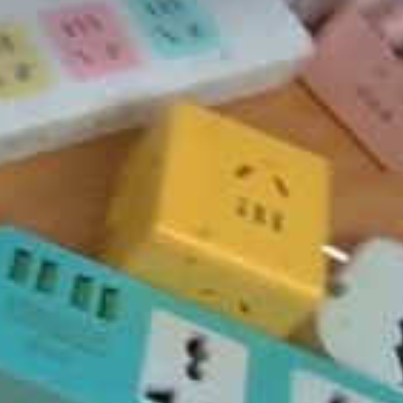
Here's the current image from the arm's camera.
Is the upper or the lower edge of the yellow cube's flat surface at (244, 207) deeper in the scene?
The upper edge.
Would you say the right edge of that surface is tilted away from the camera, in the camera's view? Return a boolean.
True
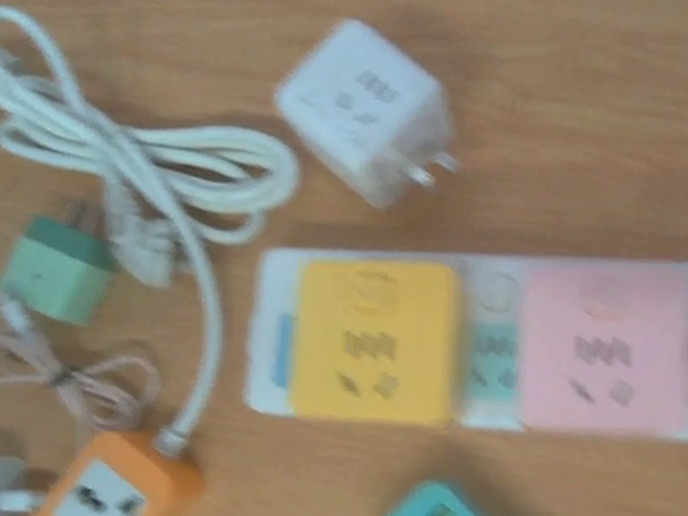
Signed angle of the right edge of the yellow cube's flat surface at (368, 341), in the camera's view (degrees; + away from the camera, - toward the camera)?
-15
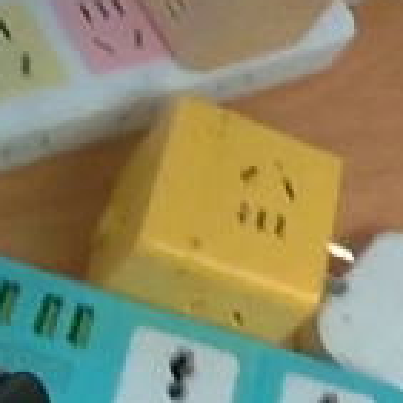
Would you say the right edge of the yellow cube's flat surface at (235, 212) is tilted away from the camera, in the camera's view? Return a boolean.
True
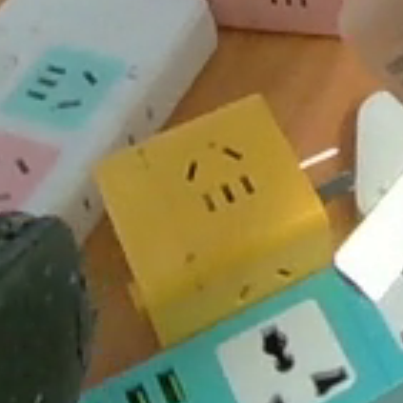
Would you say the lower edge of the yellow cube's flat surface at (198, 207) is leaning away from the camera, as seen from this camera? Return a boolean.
False
